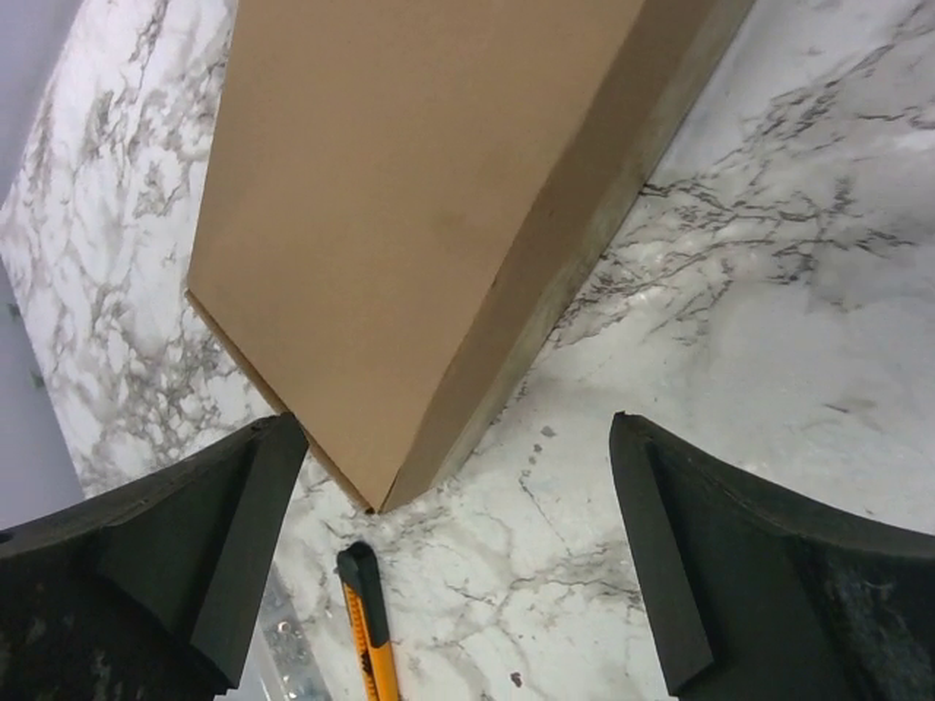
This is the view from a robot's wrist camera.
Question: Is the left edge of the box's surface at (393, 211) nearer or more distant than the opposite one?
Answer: more distant

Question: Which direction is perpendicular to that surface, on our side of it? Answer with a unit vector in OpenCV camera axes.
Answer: (-0.61, 0.20, -0.76)

